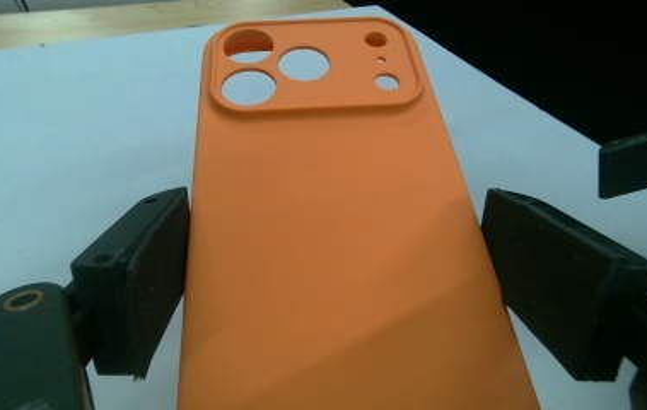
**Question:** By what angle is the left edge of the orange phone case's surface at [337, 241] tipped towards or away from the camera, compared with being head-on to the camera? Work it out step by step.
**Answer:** Normal (right, down, forward): (0.05, -0.45, -0.89)
Result: Towards the camera by 5°

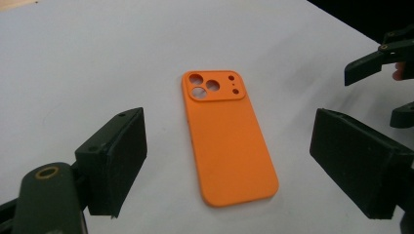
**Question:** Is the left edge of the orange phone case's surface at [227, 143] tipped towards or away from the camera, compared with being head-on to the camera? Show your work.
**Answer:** Normal (right, down, forward): (0.20, -0.50, -0.84)
Result: Towards the camera

